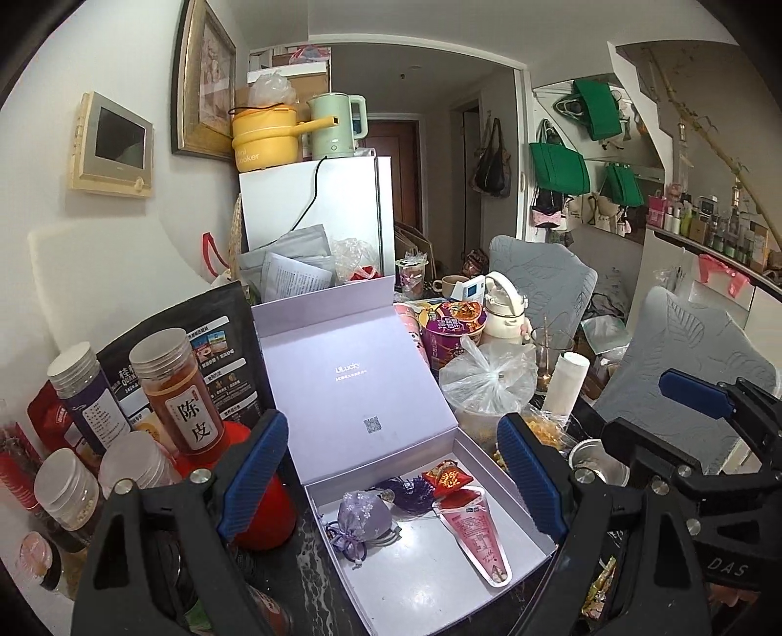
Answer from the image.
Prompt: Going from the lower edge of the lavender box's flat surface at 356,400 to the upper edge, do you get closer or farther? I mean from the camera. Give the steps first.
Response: Normal (right, down, forward): (0.17, -0.61, -0.77)
Result: Farther.

